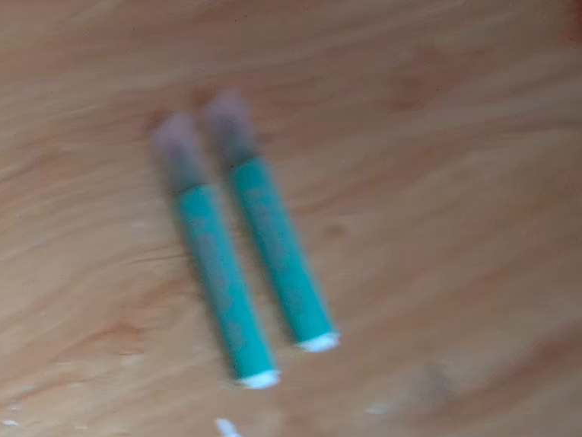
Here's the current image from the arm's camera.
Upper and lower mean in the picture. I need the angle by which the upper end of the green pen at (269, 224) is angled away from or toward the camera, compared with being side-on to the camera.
7 degrees away
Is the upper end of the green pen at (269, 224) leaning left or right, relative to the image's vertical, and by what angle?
23 degrees left
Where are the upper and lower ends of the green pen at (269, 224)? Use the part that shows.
(216, 97) and (322, 351)
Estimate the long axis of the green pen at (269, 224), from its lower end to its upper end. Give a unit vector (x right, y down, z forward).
[-0.42, -0.90, 0.11]
